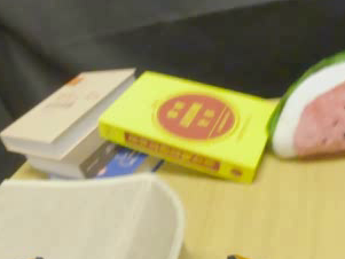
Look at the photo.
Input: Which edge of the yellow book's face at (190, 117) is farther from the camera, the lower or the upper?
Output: the upper edge
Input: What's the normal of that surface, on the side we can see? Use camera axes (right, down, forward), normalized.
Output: [-0.03, -0.71, -0.71]
